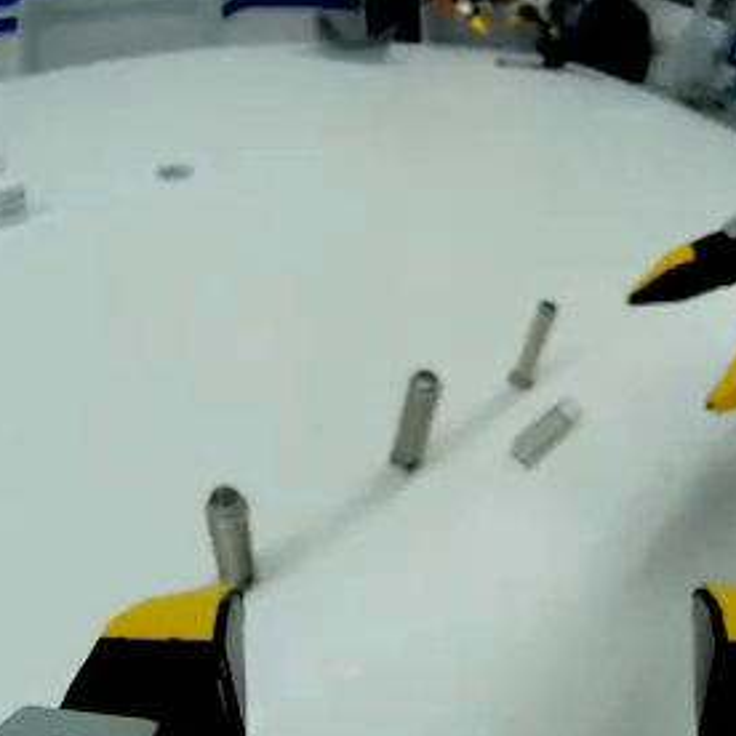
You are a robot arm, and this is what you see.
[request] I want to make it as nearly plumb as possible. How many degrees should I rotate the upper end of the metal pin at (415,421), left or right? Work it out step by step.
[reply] Ends: upper (428,371); lower (403,470)
Axis, lower to upper (right, down, forward): x=0.12, y=-0.74, z=-0.66
Up: x=0.12, y=-0.74, z=-0.66
Result: 0 degrees.
